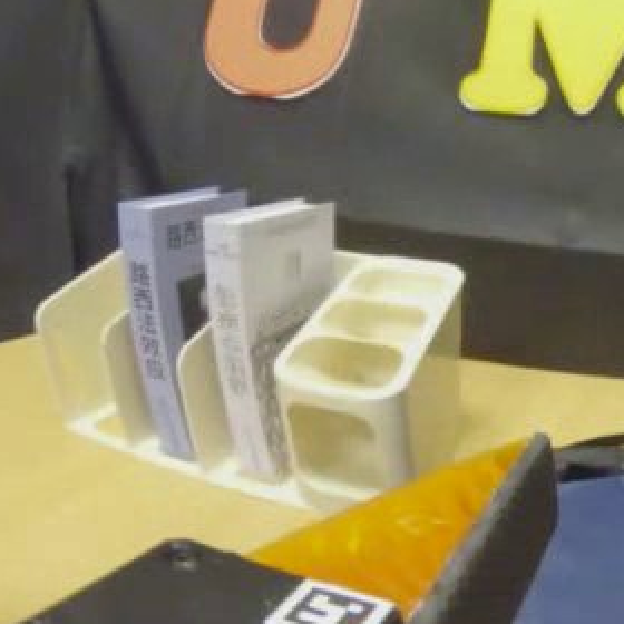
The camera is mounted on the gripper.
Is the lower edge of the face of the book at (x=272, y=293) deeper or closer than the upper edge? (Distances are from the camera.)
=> deeper
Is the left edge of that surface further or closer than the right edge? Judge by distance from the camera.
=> closer
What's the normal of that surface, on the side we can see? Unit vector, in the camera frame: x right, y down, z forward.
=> [0.87, 0.08, -0.49]
